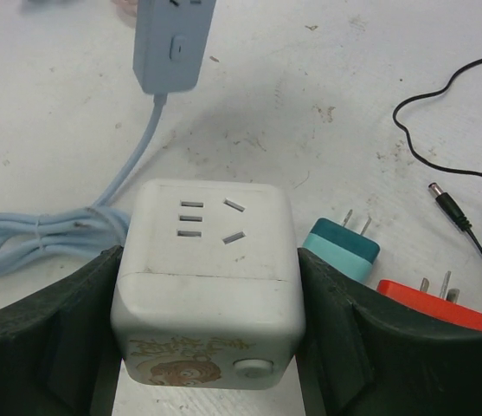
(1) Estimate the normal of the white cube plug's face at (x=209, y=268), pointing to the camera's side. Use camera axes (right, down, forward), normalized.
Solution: (0.12, -0.64, -0.76)
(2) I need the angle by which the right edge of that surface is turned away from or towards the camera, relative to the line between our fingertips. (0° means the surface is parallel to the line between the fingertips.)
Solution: away by 4°
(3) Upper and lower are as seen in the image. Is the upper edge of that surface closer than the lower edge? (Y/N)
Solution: N
